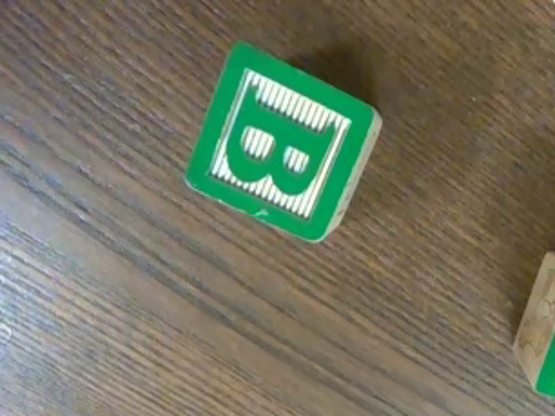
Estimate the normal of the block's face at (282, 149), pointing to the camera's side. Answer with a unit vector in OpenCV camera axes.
x=-0.21, y=0.08, z=-0.97
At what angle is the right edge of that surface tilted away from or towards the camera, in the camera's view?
12° towards.
